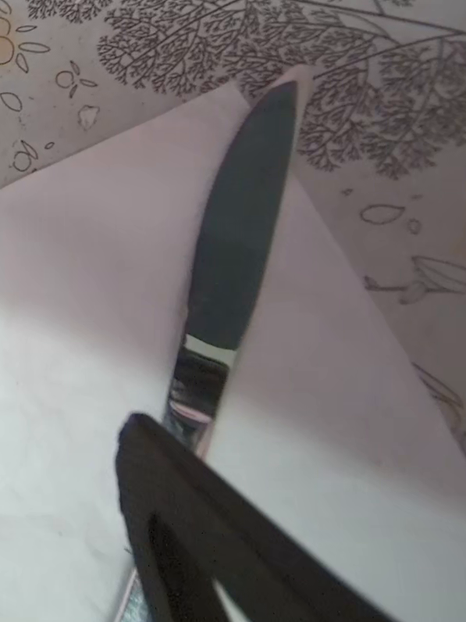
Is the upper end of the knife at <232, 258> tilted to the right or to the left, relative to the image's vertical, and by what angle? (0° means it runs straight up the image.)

15 degrees right.

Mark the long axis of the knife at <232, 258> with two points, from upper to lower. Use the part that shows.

<281, 69> and <183, 446>

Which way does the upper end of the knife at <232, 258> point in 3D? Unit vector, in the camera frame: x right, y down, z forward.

(0.29, -0.96, -0.01)

